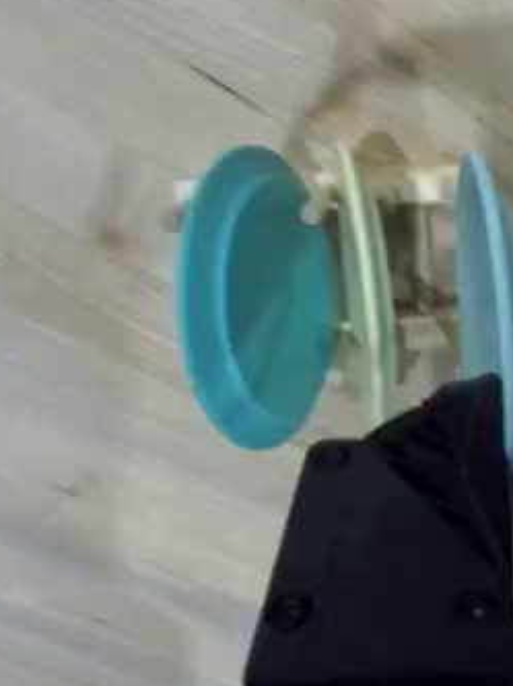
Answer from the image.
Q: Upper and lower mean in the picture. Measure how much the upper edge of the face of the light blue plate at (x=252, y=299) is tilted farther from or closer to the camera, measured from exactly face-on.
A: farther by 6 degrees
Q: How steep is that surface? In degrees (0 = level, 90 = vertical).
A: 69 degrees
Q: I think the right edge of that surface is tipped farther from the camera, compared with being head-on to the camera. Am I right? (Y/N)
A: Y
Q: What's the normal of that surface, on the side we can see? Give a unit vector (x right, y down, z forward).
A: x=0.84, y=-0.03, z=-0.55
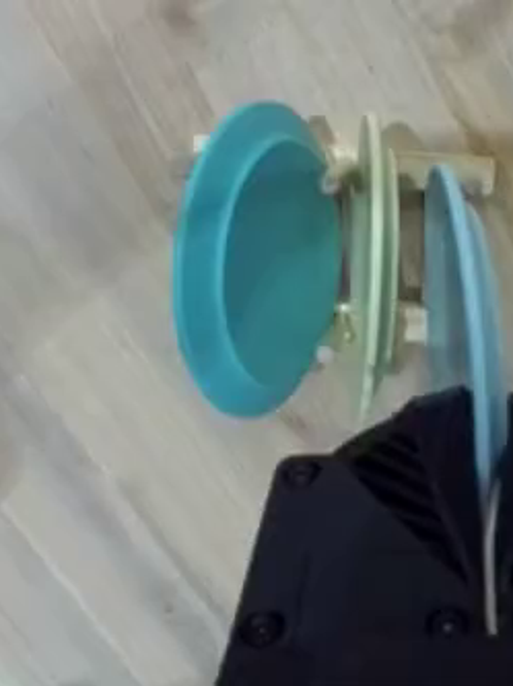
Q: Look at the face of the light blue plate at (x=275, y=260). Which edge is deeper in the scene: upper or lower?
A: lower
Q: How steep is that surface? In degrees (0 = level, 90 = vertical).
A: 70 degrees
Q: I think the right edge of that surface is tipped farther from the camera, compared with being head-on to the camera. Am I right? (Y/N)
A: Y
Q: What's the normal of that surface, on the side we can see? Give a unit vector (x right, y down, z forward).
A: x=0.85, y=0.11, z=-0.51
